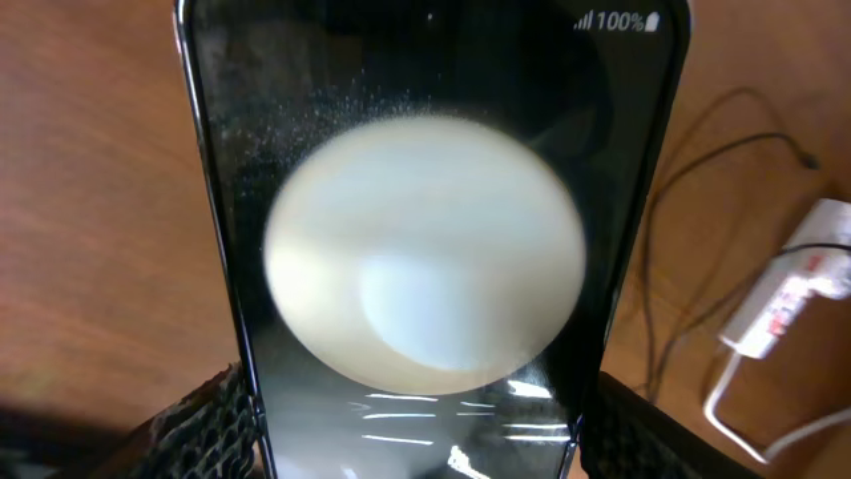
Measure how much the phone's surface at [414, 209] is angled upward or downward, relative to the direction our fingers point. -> 7° upward
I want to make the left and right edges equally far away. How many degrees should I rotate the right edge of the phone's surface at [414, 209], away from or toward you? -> turn it 3° away from me
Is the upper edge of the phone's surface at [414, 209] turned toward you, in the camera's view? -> yes
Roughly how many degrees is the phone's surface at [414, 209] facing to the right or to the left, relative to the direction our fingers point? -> 1° to the left
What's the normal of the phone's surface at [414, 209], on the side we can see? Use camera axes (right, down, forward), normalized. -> (-0.02, 0.32, -0.95)
